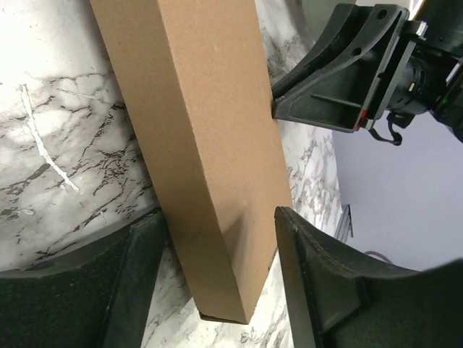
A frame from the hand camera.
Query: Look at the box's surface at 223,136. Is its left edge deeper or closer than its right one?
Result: closer
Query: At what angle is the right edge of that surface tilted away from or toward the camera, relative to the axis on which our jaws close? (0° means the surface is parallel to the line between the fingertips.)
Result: away by 64 degrees
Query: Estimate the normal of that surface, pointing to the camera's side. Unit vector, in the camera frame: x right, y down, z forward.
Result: x=0.90, y=-0.08, z=-0.43
